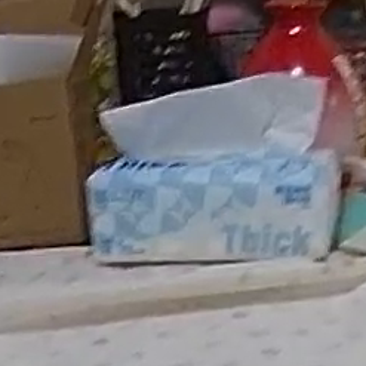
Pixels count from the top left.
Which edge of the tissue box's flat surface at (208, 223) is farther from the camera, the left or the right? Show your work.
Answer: Normal (right, down, forward): [-0.24, 0.17, -0.96]
Result: left
